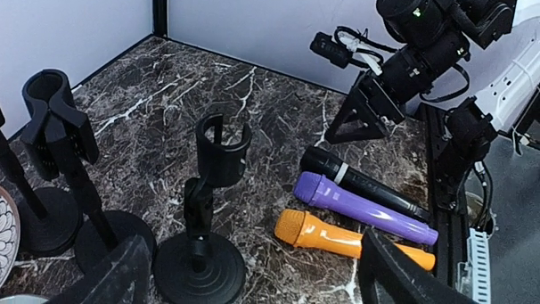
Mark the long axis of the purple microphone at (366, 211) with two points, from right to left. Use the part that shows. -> (436, 239) and (297, 181)
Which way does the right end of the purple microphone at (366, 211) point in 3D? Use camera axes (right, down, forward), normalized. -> (0.90, 0.43, -0.09)
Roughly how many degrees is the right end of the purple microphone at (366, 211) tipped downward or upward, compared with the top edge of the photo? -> Downward by 23 degrees
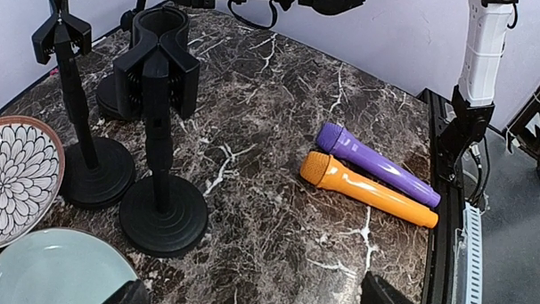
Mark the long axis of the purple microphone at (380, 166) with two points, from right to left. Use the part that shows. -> (439, 202) and (320, 131)
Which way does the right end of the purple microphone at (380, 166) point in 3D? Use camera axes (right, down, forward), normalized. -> (0.87, 0.50, -0.04)
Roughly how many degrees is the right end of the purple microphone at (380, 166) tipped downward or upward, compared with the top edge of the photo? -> Downward by 31 degrees
